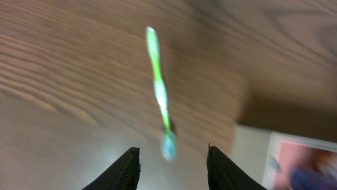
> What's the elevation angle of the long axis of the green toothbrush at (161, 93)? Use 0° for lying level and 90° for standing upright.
2°
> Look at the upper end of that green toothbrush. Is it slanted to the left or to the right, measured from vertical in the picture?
Left
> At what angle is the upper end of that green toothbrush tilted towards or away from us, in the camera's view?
2° away
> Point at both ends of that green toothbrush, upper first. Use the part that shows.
(149, 26) and (173, 160)
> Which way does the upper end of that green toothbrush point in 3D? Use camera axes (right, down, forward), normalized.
[-0.18, -0.98, 0.02]
